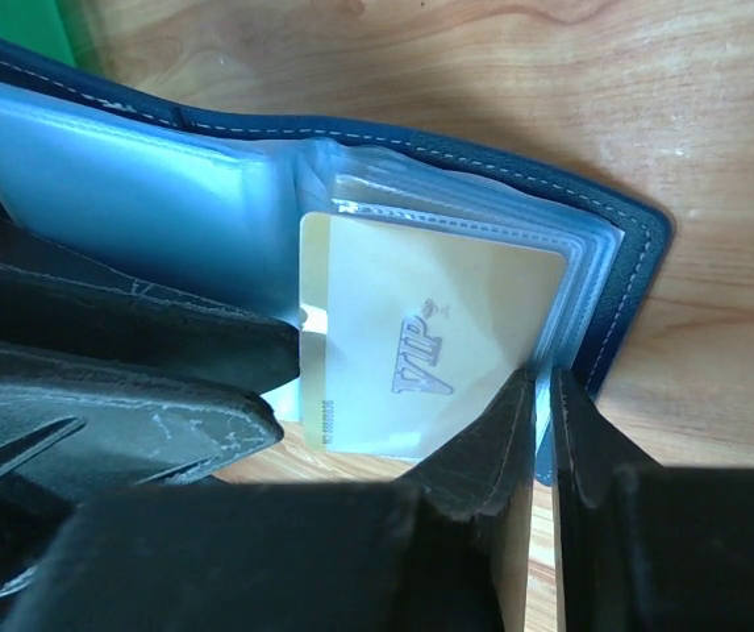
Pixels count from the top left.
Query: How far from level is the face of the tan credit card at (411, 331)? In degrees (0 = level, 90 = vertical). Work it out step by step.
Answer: Normal (right, down, forward): (-0.12, 0.53, -0.84)
Up: (-0.71, 0.48, -0.52)
Result: 39 degrees
